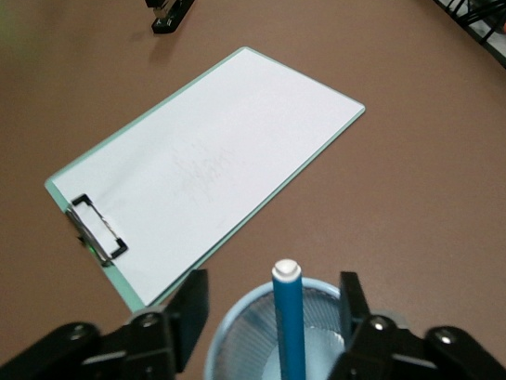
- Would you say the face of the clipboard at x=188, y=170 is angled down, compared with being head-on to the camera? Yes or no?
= No
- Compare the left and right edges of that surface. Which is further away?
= Left
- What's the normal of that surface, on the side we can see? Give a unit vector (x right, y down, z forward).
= (-0.22, -0.56, -0.80)
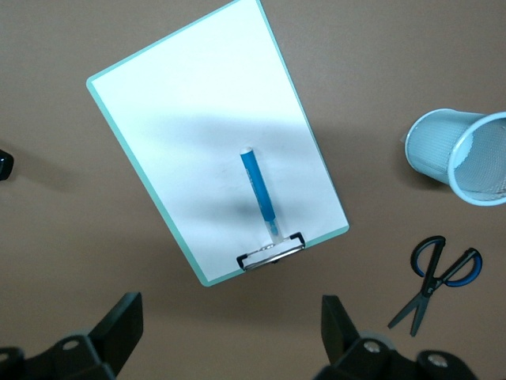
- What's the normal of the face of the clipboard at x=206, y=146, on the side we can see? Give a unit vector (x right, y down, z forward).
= (-0.02, 0.28, -0.96)
